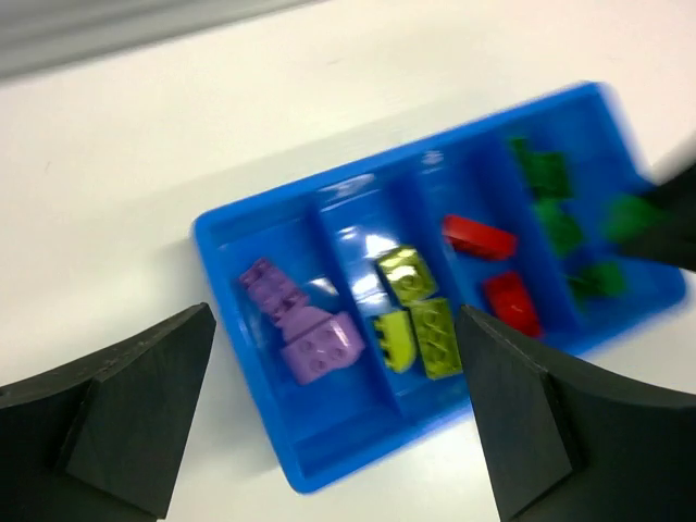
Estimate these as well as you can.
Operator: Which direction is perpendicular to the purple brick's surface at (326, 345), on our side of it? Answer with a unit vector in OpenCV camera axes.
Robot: x=0.19, y=-0.04, z=-0.98
